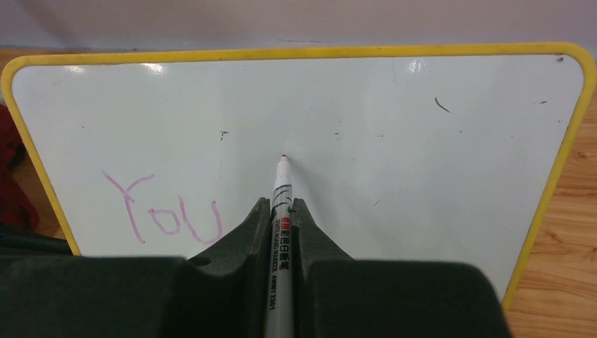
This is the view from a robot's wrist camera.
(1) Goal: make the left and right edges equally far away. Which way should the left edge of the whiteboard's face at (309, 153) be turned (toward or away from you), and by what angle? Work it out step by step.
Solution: Normal (right, down, forward): x=-0.04, y=0.40, z=-0.91
Result: 0°
